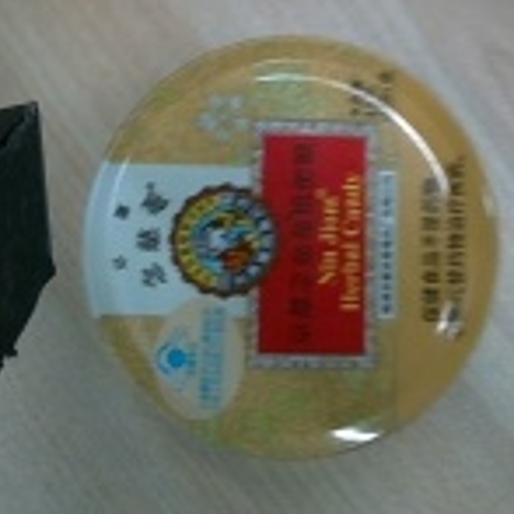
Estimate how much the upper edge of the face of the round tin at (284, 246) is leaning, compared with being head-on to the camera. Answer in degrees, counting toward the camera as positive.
2
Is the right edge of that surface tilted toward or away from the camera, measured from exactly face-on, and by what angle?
Away by 5 degrees.
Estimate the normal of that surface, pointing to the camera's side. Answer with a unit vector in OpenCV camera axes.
(0.05, 0.04, -1.00)
